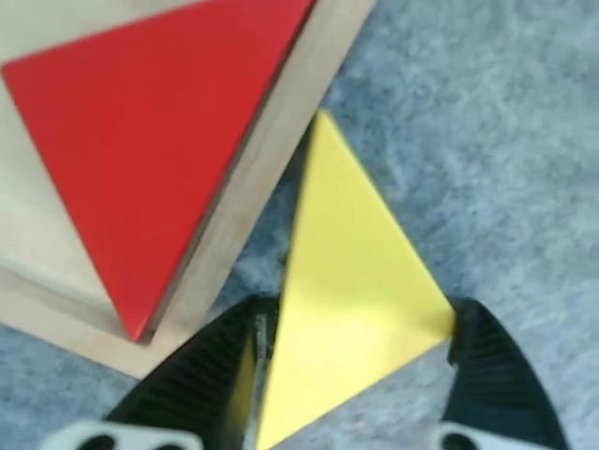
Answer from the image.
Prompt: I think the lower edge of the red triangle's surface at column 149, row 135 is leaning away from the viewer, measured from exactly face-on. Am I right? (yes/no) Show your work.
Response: Normal (right, down, forward): [-0.03, 0.32, -0.95]
Result: yes

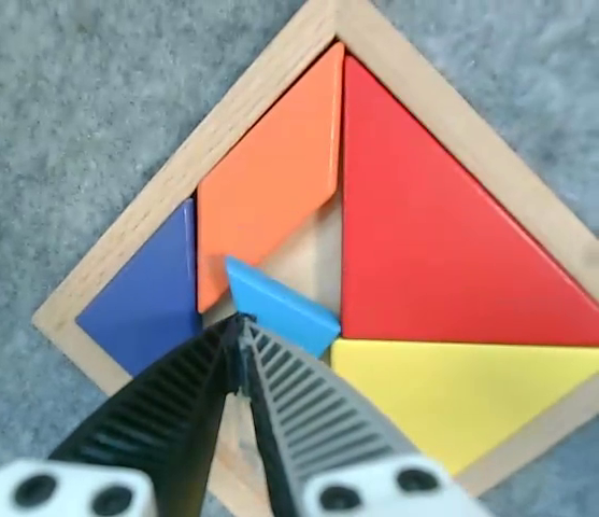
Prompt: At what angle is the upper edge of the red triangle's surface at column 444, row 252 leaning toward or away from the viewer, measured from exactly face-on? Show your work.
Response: Normal (right, down, forward): [-0.04, 0.21, -0.98]
Result: toward the viewer by 12°

